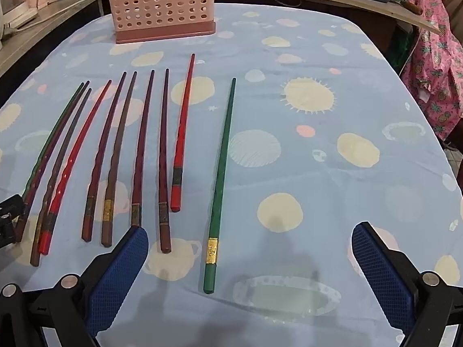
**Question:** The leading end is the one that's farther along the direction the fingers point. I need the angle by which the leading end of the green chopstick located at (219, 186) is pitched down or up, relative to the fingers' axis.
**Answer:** up by 35 deg

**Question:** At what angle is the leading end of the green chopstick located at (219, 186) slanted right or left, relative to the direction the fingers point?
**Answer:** right by 2 deg

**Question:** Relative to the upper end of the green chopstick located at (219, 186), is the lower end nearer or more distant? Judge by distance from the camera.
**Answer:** nearer

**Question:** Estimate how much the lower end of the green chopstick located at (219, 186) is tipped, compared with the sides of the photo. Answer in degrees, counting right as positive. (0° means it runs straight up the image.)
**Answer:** -7

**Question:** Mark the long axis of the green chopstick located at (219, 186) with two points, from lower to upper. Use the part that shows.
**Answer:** (208, 294) and (234, 77)

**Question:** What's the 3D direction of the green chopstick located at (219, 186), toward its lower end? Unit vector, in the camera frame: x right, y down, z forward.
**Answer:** x=-0.08, y=0.81, z=-0.59

